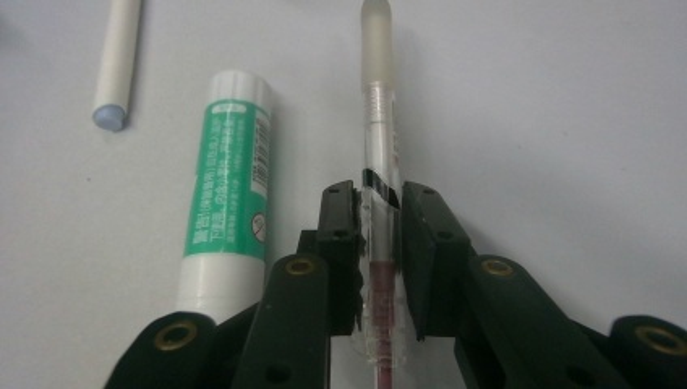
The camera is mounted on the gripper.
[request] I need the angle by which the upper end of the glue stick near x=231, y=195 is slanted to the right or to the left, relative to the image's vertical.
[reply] right by 5°
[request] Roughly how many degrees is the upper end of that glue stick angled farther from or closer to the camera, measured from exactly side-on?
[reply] farther by 26°
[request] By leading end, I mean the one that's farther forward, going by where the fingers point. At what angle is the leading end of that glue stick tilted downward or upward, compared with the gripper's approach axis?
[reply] up by 48°
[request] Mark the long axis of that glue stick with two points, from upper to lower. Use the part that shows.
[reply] x=242, y=71 and x=219, y=321
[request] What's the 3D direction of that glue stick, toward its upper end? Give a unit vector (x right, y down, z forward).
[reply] (-0.05, -0.91, 0.40)
